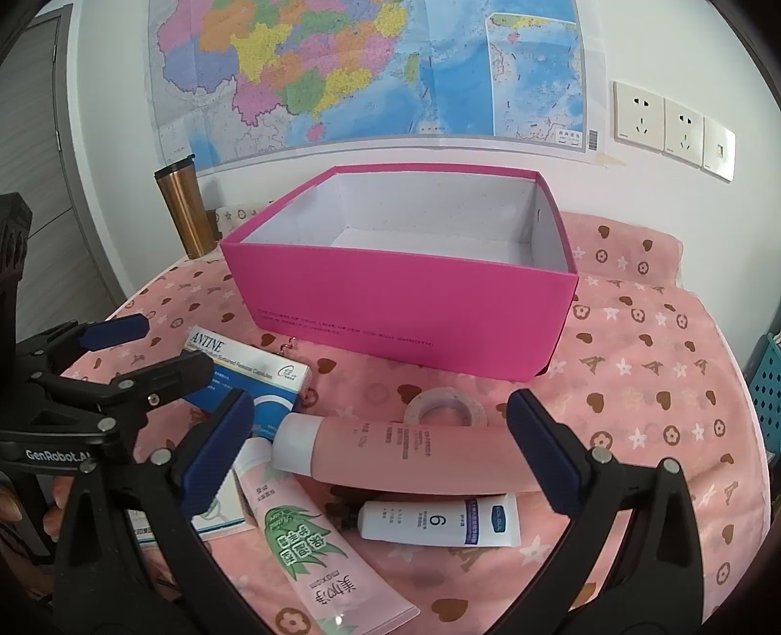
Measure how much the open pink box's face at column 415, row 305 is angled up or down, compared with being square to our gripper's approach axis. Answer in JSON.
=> {"direction": "down", "degrees": 28}
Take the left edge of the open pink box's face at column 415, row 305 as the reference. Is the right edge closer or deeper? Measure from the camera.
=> closer
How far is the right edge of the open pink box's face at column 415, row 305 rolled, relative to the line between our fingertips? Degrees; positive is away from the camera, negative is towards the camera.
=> -21
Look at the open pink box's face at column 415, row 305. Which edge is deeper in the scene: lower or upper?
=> the lower edge
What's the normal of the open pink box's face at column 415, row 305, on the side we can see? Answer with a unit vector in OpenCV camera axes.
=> x=-0.33, y=0.65, z=-0.68
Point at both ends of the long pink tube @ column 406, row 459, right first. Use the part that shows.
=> column 540, row 459 and column 273, row 439
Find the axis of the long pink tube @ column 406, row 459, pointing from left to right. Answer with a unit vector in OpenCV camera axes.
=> x=0.99, y=0.11, z=0.00
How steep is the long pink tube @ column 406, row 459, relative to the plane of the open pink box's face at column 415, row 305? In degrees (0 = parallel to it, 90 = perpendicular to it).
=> 15 deg
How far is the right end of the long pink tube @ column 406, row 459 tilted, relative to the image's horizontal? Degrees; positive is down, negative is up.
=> 4
